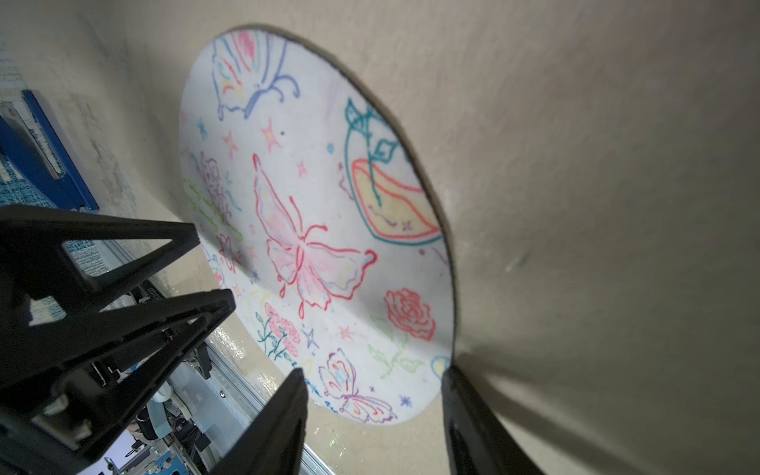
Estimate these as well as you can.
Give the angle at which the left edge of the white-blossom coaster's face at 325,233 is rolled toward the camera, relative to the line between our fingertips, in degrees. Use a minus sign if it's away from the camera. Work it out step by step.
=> Normal (right, down, forward): x=-0.54, y=0.43, z=-0.73
Line between the fingertips: x=1.00, y=0.01, z=0.01
Result: -33
